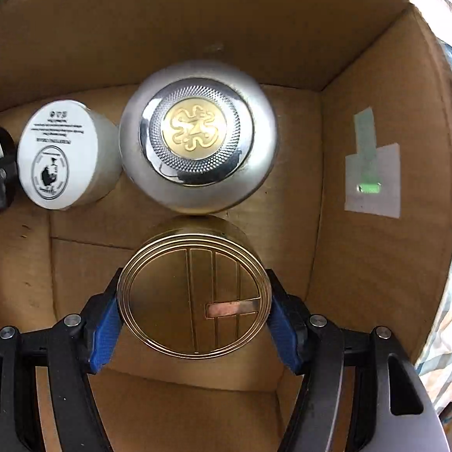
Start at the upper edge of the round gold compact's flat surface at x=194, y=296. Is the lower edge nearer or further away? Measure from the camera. further away
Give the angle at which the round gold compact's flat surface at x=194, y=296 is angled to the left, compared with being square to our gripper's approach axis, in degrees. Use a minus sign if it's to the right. 3
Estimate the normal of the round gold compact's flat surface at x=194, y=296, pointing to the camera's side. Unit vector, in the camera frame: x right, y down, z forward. x=0.08, y=0.21, z=-0.98
